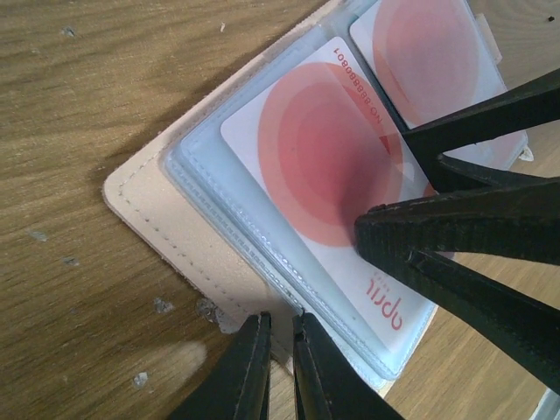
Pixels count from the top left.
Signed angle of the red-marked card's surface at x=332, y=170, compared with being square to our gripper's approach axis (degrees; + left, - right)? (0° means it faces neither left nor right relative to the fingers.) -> -32
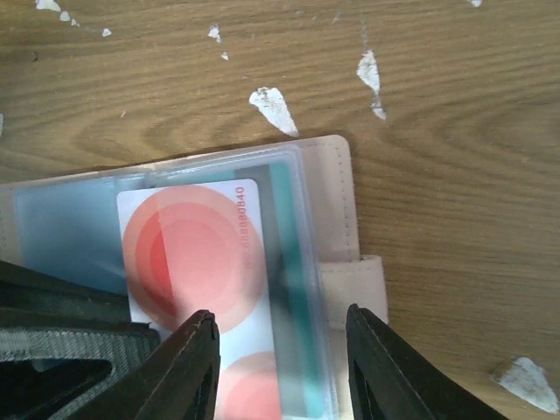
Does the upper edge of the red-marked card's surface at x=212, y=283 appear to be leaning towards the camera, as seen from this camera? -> yes
